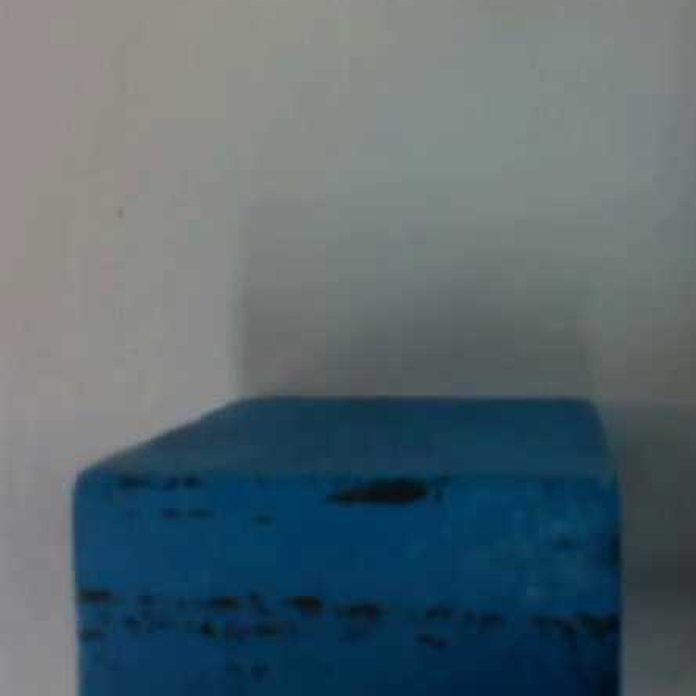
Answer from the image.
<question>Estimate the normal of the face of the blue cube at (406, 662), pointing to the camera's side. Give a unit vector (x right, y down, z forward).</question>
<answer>x=-0.22, y=0.07, z=-0.97</answer>
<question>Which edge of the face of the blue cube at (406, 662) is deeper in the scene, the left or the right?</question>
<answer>left</answer>
